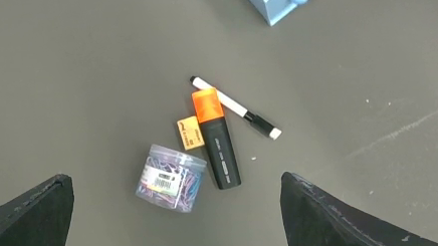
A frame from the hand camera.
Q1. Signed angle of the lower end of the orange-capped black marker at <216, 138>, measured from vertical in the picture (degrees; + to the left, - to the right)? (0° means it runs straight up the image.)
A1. -16

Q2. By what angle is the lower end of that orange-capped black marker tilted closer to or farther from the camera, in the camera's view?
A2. 1 deg closer

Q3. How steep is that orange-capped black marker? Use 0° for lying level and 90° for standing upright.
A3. 7 deg

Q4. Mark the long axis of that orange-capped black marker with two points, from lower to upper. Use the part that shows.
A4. <230, 187> and <202, 89>

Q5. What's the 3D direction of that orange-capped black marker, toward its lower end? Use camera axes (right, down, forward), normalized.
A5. x=0.28, y=0.96, z=-0.06

